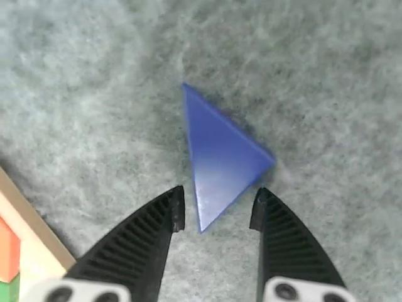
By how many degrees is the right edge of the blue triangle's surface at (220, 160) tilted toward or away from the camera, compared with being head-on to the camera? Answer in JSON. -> {"direction": "toward", "degrees": 2}
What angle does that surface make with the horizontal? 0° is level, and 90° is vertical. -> 2 degrees
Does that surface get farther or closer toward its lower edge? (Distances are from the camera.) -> Farther
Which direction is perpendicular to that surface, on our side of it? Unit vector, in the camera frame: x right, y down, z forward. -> x=-0.10, y=0.33, z=-0.94
